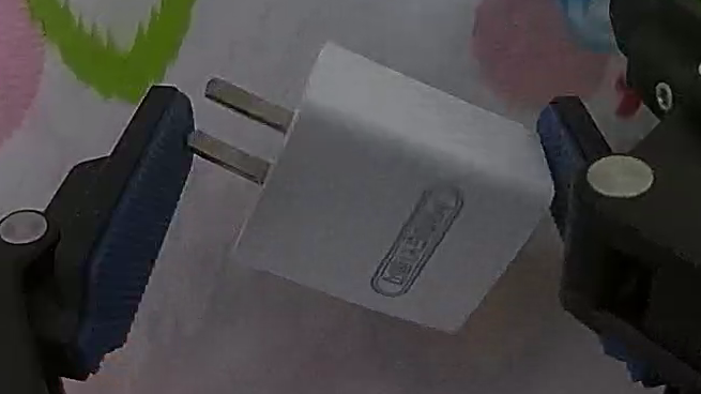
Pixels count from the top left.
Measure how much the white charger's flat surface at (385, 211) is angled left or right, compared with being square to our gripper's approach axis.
8° left
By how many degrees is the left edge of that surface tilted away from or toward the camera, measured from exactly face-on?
4° away from the camera
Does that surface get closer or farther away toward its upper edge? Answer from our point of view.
closer
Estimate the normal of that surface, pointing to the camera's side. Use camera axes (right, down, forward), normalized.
(-0.12, 0.29, -0.95)
